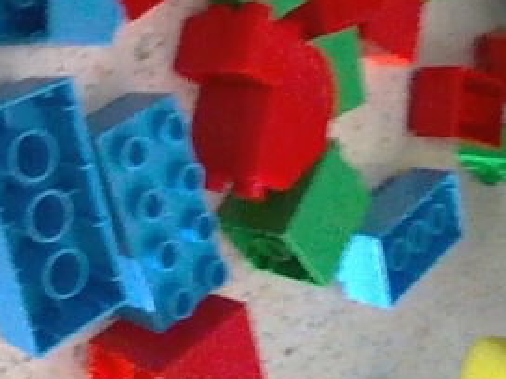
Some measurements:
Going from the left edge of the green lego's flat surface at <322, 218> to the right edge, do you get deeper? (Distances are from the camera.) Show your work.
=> Normal (right, down, forward): [0.75, 0.10, -0.65]
Result: yes
